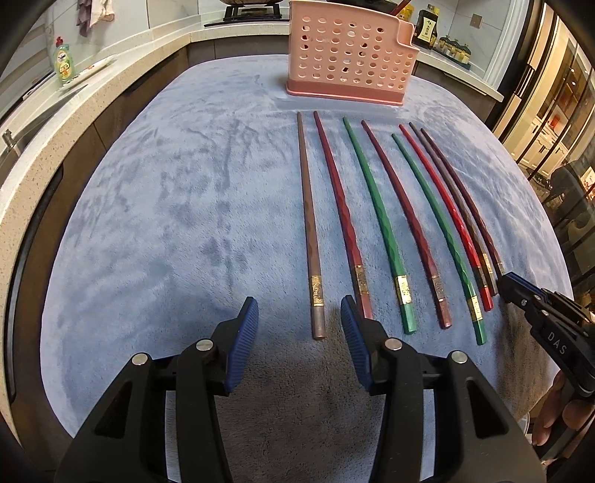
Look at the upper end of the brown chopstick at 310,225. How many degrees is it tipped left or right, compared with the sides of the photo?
5 deg left.
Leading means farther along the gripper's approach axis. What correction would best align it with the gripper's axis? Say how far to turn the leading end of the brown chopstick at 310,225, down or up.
Turn it 45 deg down.
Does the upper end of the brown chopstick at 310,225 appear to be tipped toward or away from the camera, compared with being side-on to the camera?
Away from the camera.
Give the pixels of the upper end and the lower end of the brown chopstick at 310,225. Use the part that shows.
298,112 and 319,339
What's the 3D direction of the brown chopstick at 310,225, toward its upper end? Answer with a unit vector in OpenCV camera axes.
[-0.05, -0.87, 0.49]
